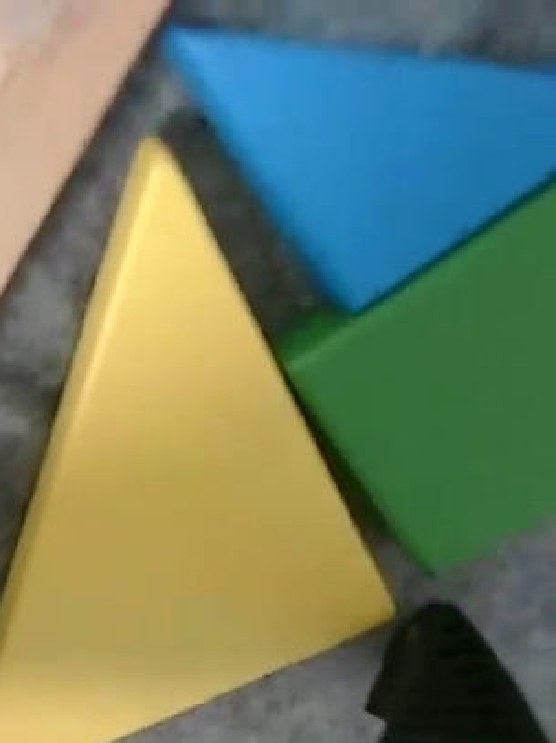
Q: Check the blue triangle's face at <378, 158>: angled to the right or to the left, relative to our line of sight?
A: To the right
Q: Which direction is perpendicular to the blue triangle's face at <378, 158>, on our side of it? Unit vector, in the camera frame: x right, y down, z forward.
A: [0.27, 0.33, -0.90]
